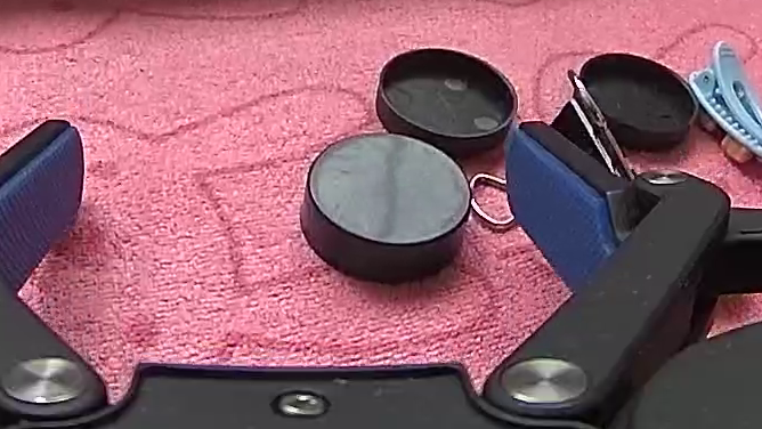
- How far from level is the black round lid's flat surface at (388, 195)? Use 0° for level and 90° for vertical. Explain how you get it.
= Normal (right, down, forward): (0.16, -0.66, -0.73)
Up: (0.16, -0.69, -0.70)
Result: 2°.
